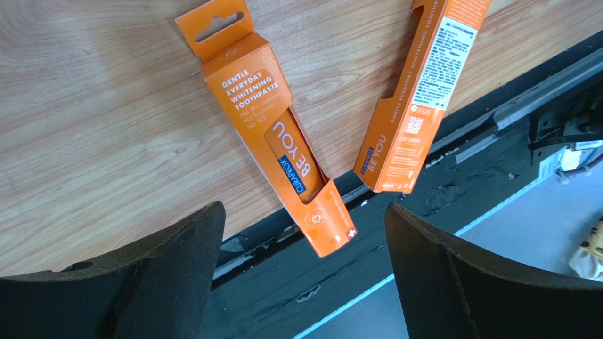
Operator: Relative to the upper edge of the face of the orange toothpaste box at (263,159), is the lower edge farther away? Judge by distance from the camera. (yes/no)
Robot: yes
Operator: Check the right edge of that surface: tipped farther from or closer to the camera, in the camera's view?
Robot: farther
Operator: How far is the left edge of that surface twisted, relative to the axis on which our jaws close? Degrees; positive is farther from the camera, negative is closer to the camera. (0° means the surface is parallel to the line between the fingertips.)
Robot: -23
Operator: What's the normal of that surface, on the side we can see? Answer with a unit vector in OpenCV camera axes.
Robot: x=0.37, y=0.45, z=-0.82
